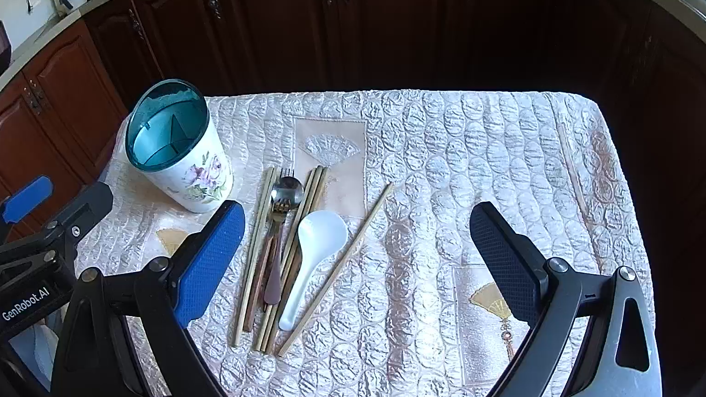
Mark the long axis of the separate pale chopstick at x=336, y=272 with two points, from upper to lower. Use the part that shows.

x=391, y=182 and x=277, y=355

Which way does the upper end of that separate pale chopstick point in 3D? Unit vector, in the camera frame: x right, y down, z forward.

[0.49, -0.75, 0.44]

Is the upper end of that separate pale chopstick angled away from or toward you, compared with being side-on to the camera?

away

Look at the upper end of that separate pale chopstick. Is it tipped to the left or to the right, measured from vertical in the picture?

right

